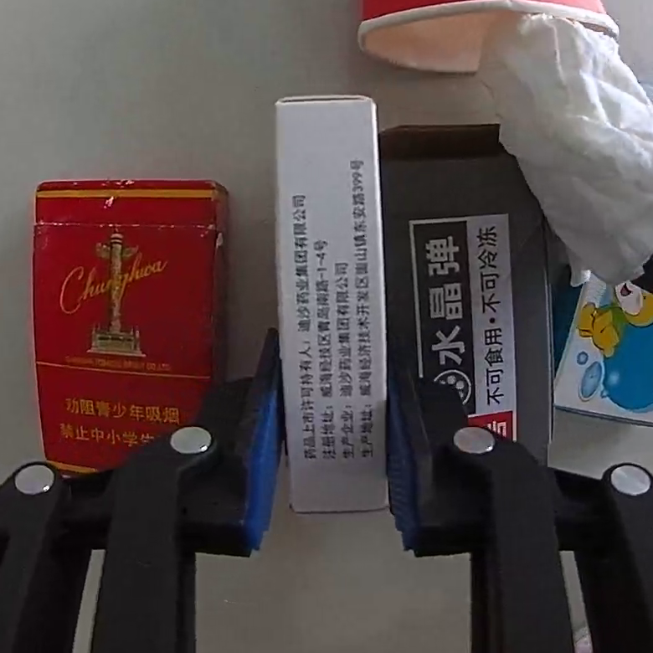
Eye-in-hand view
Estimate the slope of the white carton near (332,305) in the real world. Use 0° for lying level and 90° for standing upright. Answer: 0 deg
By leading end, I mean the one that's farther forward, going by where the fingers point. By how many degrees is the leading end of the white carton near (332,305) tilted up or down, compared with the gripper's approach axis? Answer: up by 70 deg
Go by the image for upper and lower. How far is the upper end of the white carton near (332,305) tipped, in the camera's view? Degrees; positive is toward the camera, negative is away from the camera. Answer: 6
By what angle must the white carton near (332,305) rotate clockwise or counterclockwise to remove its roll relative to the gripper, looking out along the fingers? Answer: turn it clockwise by 2 deg
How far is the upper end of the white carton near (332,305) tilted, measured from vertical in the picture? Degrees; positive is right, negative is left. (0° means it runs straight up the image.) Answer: -2
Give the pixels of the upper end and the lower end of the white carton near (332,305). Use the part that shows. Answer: (326,96) and (338,513)
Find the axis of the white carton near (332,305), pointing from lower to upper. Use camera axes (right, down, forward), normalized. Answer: [-0.03, -0.99, -0.13]
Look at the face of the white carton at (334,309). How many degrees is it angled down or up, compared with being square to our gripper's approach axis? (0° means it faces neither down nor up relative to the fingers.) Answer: up by 20 deg
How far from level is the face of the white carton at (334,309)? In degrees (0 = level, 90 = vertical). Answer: 3 deg
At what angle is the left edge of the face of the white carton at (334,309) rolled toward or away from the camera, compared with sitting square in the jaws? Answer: 0 deg
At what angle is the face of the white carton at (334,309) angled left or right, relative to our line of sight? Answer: right by 1 deg
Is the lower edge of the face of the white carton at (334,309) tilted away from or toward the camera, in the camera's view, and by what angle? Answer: away by 6 deg
